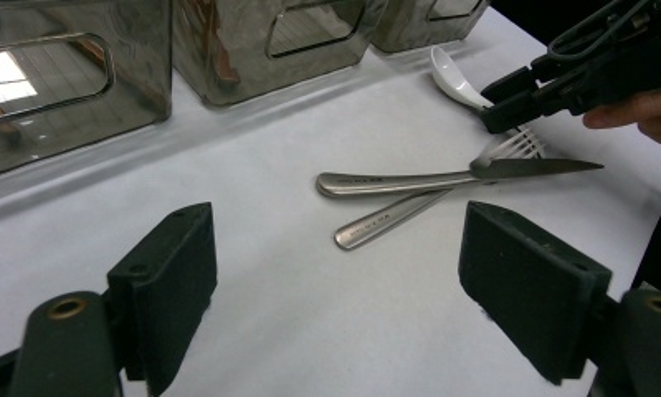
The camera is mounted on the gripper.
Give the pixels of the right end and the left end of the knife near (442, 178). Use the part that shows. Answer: (601, 160) and (317, 193)
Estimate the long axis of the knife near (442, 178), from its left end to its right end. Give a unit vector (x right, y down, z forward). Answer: x=0.92, y=-0.11, z=0.38
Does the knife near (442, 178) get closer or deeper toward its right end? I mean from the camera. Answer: deeper
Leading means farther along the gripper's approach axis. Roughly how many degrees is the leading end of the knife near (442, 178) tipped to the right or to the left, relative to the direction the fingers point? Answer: right by 70°
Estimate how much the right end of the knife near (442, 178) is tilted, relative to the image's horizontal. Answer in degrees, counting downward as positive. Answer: -7
